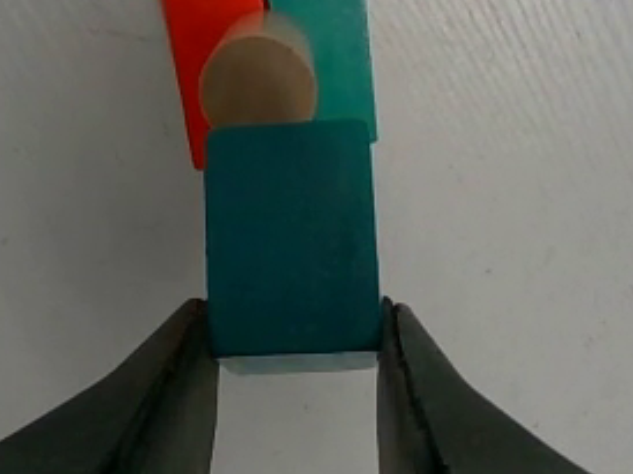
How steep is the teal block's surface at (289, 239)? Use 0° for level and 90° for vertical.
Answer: 27°
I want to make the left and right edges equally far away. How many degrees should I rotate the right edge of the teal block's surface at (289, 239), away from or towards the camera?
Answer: Turn it away from the camera by 3°
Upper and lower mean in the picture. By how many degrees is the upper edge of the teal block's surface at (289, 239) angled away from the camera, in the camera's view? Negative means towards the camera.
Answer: 8
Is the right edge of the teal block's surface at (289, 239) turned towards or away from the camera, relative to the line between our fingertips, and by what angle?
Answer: 0°
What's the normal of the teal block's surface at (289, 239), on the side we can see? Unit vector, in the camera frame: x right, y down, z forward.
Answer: (-0.02, -0.13, -0.99)
